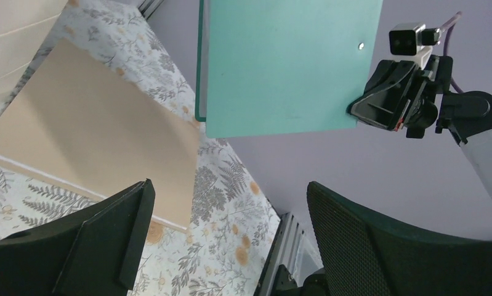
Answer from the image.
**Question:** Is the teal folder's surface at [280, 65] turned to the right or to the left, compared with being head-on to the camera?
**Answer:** right

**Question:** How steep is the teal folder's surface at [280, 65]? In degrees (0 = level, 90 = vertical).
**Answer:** 54°

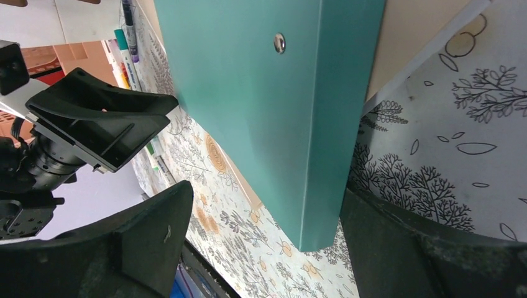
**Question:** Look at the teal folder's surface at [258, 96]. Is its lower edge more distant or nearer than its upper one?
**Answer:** more distant

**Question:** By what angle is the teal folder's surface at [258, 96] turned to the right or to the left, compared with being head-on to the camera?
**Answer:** 63° left

